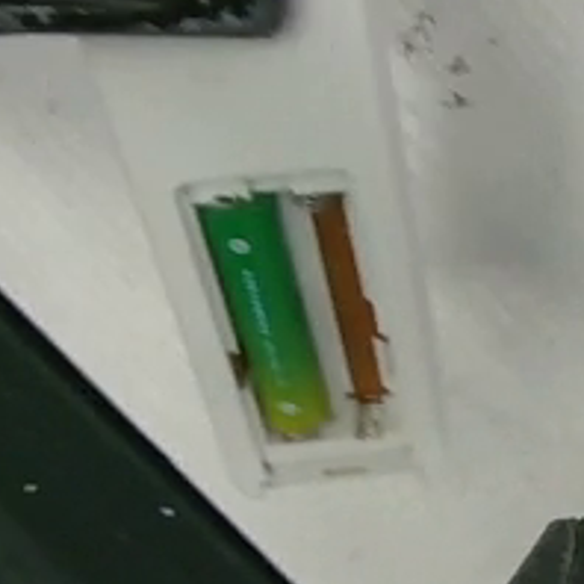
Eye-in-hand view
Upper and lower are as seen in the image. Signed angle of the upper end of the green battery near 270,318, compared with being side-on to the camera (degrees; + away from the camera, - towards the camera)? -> -36
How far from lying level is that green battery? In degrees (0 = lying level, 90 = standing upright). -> 23°
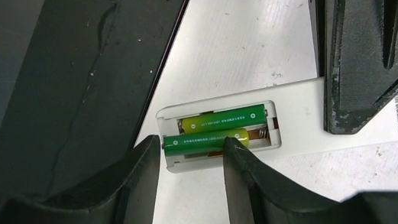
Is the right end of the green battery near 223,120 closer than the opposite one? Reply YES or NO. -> YES
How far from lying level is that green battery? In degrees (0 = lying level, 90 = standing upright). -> 17°
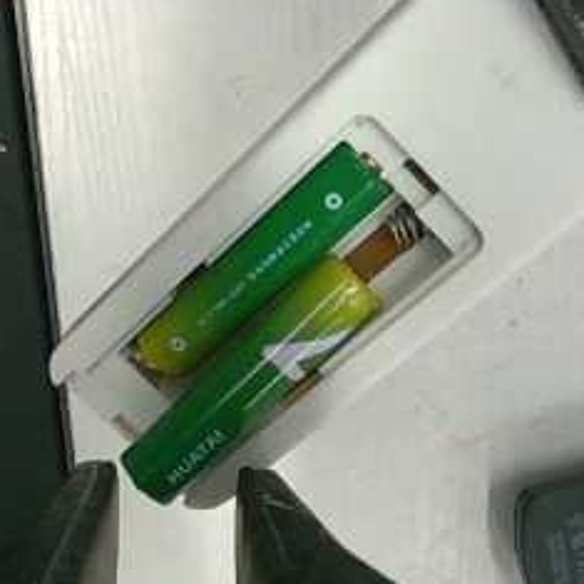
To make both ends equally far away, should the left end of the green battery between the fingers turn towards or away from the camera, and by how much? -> turn it 18° towards the camera
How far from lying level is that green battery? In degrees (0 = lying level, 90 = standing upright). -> 11°
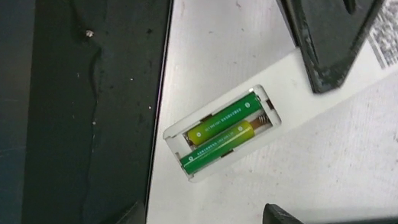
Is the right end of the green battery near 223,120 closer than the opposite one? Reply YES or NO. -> YES
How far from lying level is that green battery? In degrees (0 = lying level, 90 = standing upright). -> 15°
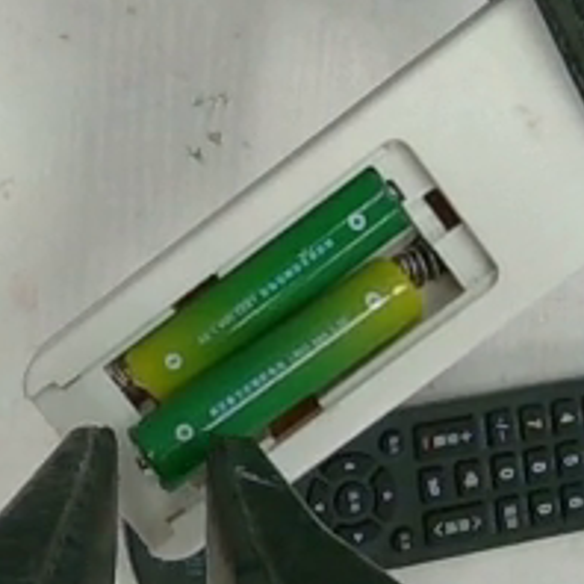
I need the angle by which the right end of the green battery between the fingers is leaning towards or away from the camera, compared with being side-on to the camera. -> 3° towards
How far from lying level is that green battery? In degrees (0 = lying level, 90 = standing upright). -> 12°
